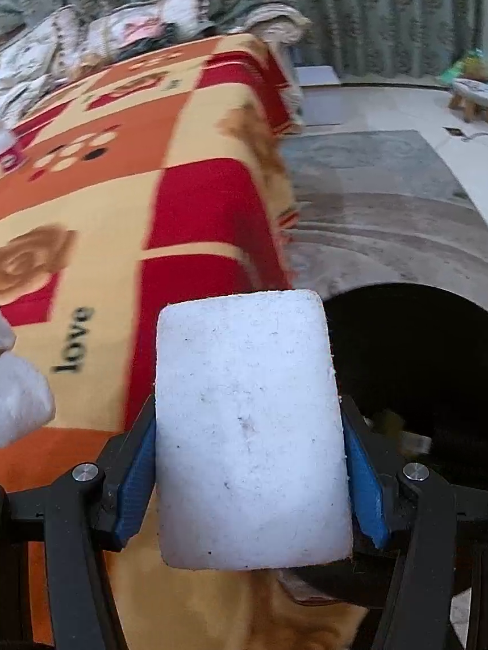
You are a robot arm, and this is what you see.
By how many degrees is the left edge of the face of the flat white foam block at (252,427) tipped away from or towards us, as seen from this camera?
Away from us by 7 degrees

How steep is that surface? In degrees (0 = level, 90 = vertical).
9 degrees

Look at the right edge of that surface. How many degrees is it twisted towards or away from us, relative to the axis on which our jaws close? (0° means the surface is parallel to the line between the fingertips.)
Towards us by 8 degrees

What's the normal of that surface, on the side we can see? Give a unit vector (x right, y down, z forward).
[-0.14, -0.40, -0.91]

